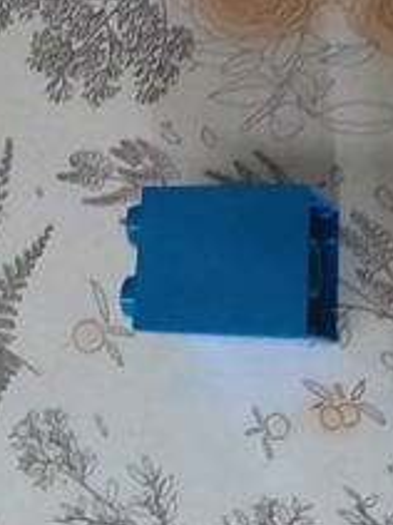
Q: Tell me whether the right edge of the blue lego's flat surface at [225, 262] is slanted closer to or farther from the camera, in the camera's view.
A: closer
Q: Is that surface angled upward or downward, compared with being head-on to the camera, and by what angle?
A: 8 deg up
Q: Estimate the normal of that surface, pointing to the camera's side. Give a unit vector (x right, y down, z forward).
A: (-0.34, -0.13, -0.93)
